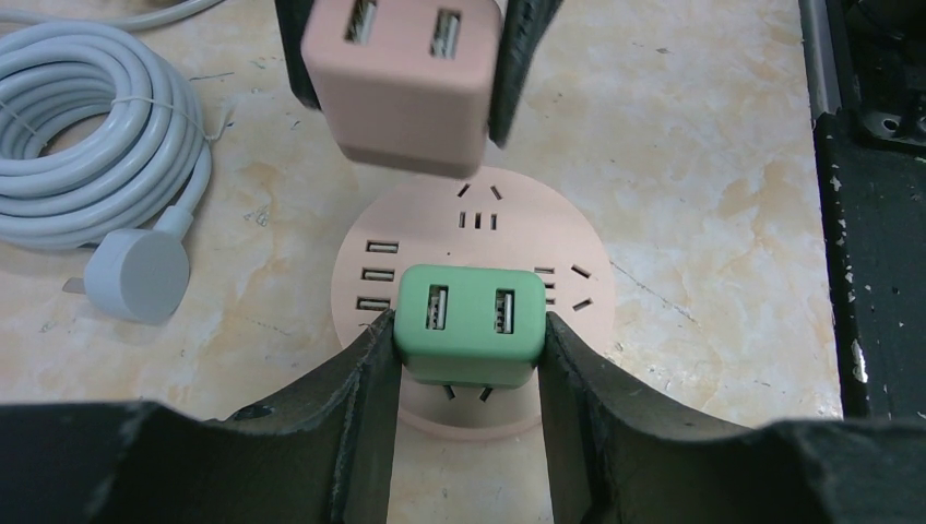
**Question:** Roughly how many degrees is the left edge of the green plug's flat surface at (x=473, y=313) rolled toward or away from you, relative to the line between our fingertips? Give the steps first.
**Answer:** Normal (right, down, forward): (-0.01, -0.39, -0.92)
Line between the fingertips: (1.00, 0.00, -0.02)
Result: 0 degrees

